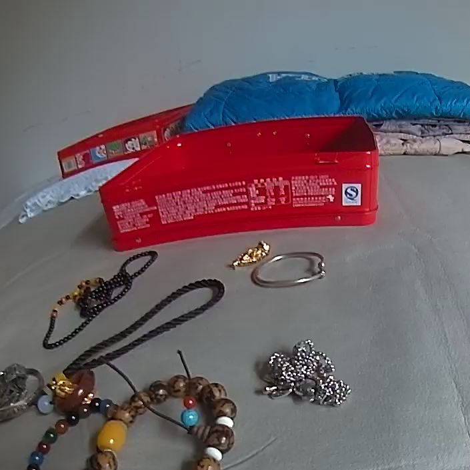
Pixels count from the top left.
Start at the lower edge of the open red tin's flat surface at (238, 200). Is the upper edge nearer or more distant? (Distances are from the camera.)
nearer
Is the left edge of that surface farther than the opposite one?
yep
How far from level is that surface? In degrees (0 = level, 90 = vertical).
88°
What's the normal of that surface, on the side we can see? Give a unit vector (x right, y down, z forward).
(-0.19, 0.39, -0.90)
